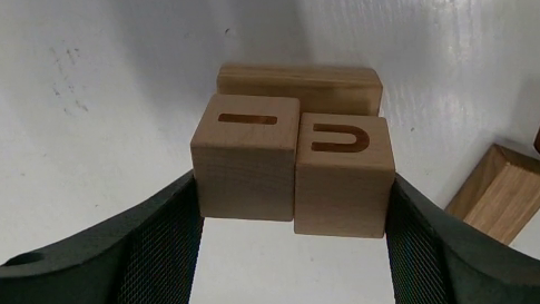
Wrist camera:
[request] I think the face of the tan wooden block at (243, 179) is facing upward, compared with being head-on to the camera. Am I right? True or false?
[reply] False.
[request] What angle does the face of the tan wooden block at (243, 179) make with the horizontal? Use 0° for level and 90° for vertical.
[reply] 5 deg.
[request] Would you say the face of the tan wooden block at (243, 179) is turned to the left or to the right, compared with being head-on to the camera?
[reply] To the left.
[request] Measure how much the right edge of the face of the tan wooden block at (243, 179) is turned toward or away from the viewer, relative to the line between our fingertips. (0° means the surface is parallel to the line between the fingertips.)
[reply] 0 deg.
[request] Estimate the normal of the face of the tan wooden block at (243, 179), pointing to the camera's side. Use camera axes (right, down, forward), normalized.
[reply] x=-0.09, y=0.58, z=-0.81
